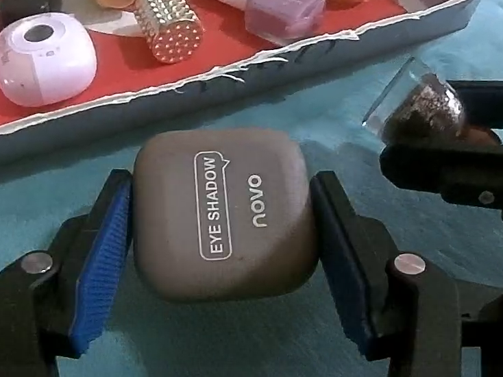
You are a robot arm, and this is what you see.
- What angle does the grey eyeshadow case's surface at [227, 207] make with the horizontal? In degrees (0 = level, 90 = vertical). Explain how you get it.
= Normal (right, down, forward): (0.10, -0.36, -0.93)
Up: (0.10, -0.43, -0.90)
Result: 4 degrees
